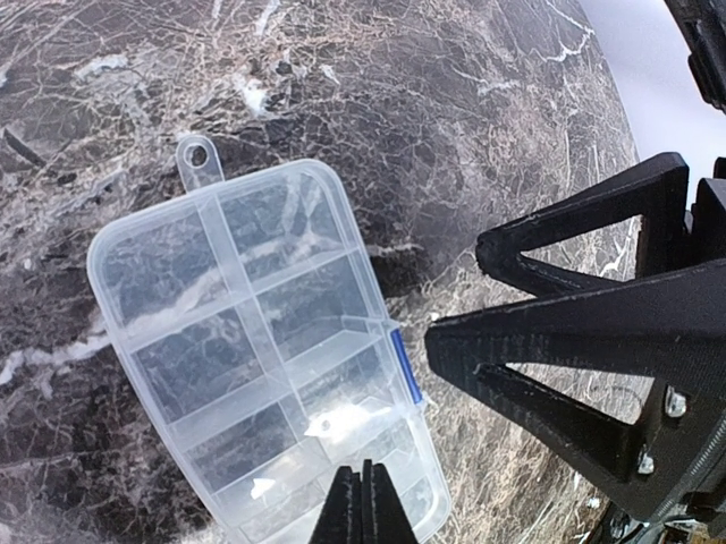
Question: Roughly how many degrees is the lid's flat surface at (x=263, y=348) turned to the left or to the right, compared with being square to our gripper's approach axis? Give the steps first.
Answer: Normal (right, down, forward): [0.56, -0.05, -0.83]
Fingers: [-0.02, -0.40, 0.92]
Result: 36° right

